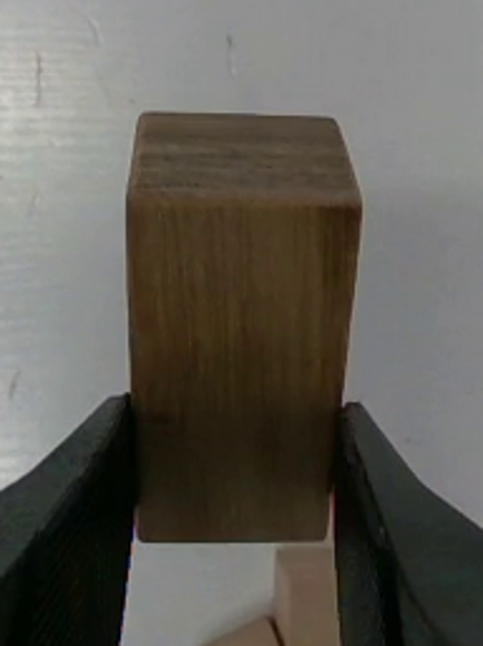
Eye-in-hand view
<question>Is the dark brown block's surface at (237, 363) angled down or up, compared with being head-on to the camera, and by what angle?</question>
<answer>down by 33 deg</answer>
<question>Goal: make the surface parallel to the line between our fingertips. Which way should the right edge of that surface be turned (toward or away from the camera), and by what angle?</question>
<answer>turn it toward the camera by 2 deg</answer>
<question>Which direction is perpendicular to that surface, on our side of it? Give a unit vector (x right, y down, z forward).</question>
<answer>x=-0.01, y=0.51, z=-0.86</answer>
